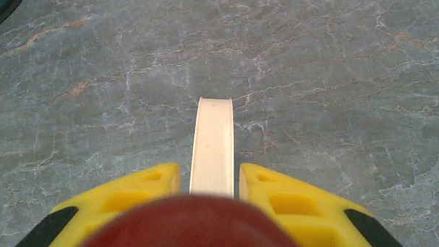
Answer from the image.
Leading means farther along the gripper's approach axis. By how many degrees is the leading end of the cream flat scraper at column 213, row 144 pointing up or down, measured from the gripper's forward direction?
Up by 29°.

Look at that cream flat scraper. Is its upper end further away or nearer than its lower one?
Further away.

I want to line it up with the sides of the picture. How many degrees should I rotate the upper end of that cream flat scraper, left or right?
Turn it left by 4°.

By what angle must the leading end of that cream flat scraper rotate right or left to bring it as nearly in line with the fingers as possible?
Turn it left by 4°.

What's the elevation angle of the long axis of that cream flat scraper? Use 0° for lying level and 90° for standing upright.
7°.

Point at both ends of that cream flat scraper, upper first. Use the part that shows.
column 216, row 98 and column 210, row 194

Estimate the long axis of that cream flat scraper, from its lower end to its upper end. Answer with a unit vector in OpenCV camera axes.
x=0.05, y=-0.91, z=0.41

